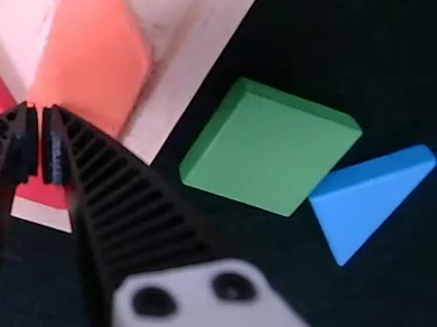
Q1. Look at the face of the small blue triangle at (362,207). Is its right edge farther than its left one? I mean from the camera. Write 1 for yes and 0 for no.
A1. 1

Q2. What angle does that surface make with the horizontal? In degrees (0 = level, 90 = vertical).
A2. 1°.

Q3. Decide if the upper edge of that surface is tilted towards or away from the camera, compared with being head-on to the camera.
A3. Towards.

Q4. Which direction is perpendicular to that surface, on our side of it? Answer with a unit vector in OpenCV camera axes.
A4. (0.18, 0.69, -0.71)

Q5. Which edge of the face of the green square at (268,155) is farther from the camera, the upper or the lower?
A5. Lower.

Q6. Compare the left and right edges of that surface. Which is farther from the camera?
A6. Right.

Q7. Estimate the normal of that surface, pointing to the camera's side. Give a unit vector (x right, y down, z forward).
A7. (0.18, 0.68, -0.71)

